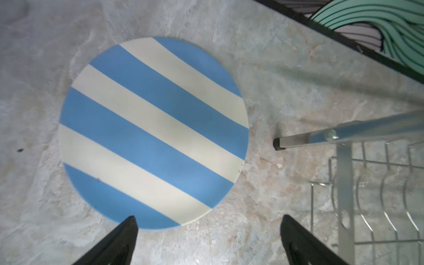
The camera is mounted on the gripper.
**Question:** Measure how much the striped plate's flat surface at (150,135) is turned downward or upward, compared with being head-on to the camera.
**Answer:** 7° up

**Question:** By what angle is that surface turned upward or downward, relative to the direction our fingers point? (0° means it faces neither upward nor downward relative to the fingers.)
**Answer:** 34° up

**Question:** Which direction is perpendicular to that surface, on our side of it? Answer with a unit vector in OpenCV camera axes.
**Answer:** x=0.20, y=-0.14, z=-0.97

